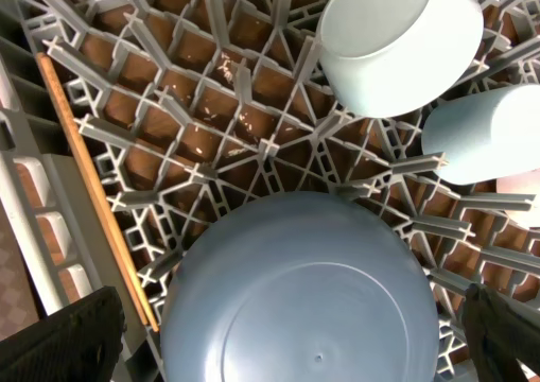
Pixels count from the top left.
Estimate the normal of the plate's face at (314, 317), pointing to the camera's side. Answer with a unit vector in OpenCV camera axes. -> [0.08, -0.02, -1.00]
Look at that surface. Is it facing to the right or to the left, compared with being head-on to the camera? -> to the right
